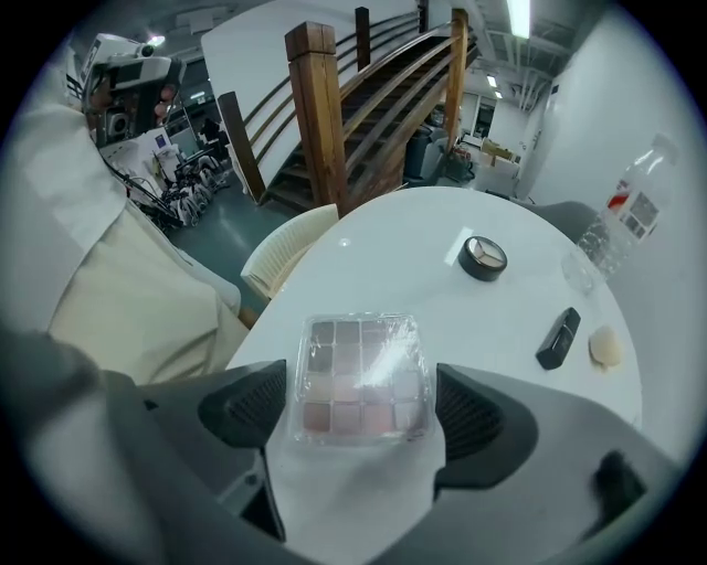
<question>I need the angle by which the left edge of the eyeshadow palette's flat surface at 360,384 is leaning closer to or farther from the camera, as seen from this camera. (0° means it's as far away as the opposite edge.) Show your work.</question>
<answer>Normal (right, down, forward): x=-0.06, y=-0.59, z=-0.80
Result: Farther by 1 degree.</answer>
